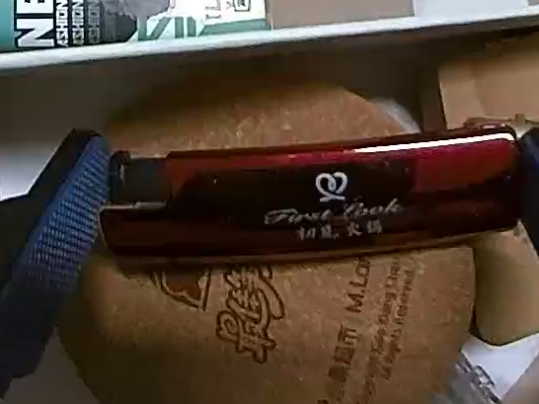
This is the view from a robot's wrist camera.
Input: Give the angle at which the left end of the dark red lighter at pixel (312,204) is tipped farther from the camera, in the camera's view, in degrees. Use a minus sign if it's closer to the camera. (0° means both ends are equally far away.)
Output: 1
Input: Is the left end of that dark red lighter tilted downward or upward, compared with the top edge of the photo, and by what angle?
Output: 5° down
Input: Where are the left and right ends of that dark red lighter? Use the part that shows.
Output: (100,212) and (522,177)
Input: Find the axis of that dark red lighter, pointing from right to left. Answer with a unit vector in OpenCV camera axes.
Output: x=-0.99, y=0.07, z=0.09
